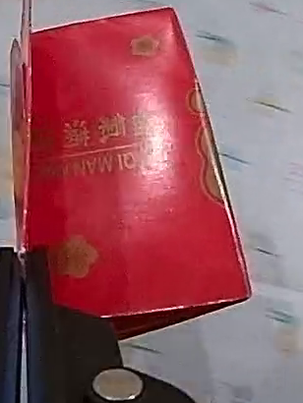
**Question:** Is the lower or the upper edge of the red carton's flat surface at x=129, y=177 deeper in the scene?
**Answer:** The upper edge.

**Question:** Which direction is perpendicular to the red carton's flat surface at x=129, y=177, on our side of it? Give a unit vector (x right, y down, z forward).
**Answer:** [-0.05, -0.41, -0.91]

